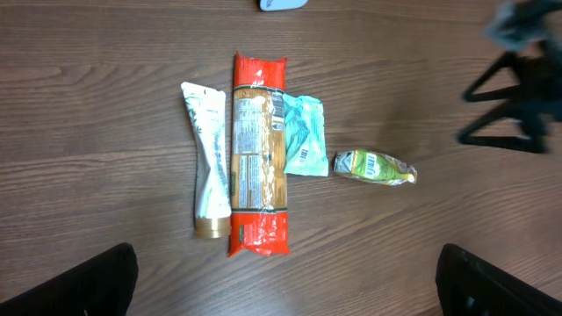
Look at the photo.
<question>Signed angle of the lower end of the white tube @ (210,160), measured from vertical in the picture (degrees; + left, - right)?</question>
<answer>-5</answer>
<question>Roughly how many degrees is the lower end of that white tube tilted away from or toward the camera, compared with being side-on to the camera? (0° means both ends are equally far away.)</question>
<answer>Toward the camera by 8 degrees</answer>
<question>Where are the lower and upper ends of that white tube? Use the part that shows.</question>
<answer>(216,237) and (203,82)</answer>
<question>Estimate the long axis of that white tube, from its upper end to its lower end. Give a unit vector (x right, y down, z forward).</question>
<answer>x=0.11, y=0.99, z=-0.12</answer>
